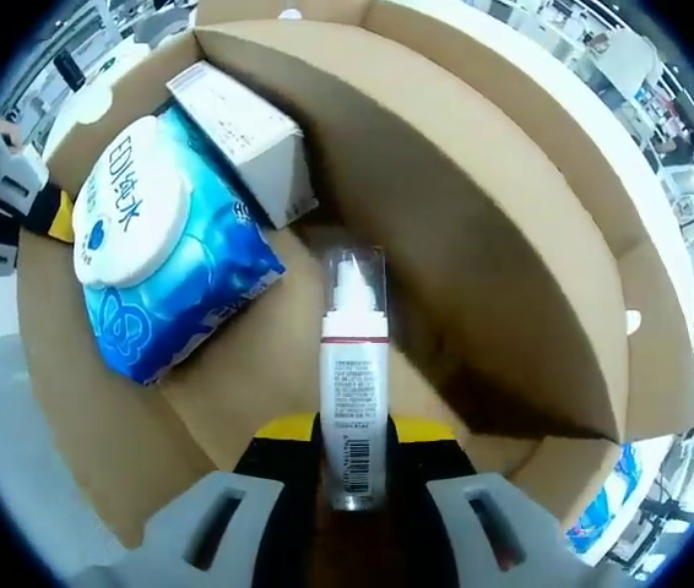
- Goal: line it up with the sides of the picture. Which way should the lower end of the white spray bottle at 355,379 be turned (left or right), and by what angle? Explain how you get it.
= Ends: lower 352,511; upper 357,244
Result: turn it right by 1 deg
